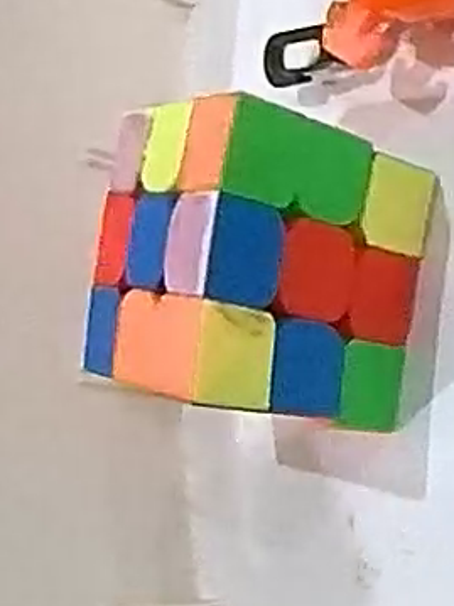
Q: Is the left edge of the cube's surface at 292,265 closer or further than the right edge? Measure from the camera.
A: Closer
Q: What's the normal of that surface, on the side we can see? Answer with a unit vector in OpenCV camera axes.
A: x=0.47, y=0.08, z=-0.88
